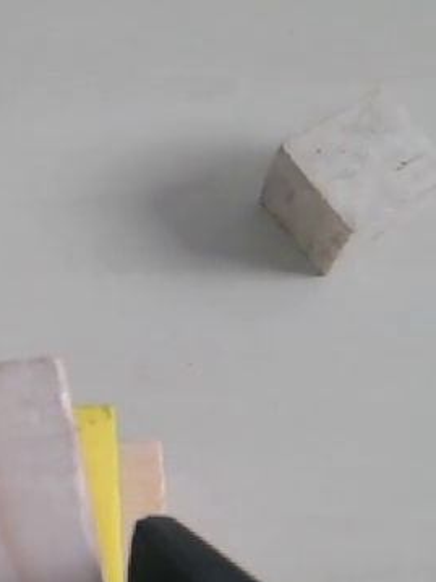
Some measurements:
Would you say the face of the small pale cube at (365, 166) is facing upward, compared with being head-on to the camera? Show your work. Normal (right, down, forward): (0.11, -0.35, -0.93)
Result: Yes.
